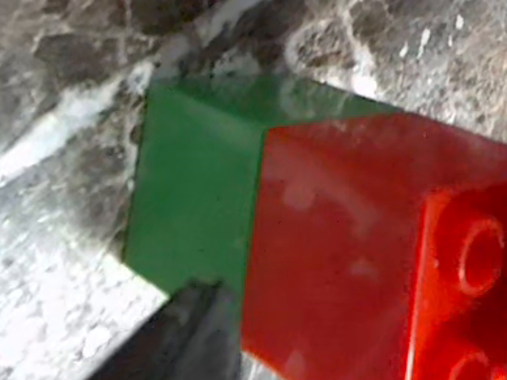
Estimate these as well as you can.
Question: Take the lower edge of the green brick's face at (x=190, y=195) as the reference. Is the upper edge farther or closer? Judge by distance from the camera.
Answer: Closer.

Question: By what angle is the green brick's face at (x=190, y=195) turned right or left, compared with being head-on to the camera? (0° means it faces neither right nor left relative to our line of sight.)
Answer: 61° left.

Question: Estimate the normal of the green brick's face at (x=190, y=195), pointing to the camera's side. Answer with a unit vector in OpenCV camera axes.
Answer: x=-0.84, y=0.09, z=-0.53

